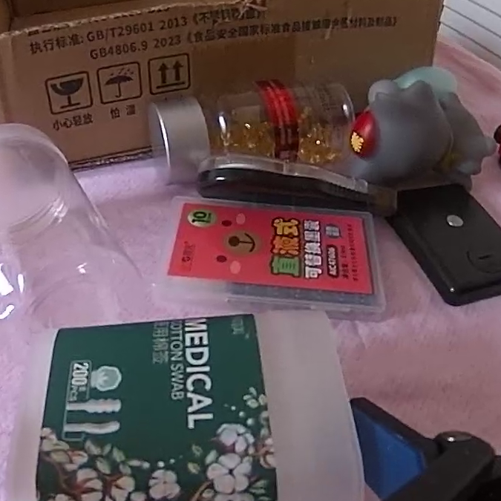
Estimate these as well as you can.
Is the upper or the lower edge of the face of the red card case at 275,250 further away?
The upper edge
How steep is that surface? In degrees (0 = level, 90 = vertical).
0 degrees
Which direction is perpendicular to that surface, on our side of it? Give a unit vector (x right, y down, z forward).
[0.07, -0.73, -0.68]
